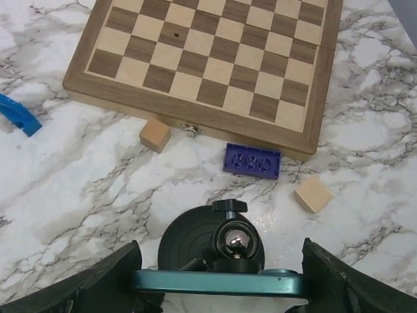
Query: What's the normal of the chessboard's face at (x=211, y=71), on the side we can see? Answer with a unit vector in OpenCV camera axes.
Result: [0.05, -0.36, -0.93]
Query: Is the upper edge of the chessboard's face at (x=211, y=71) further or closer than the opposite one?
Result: Further.
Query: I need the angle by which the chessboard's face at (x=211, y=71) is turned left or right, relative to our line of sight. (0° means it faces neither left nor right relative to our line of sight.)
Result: Right by 5°.
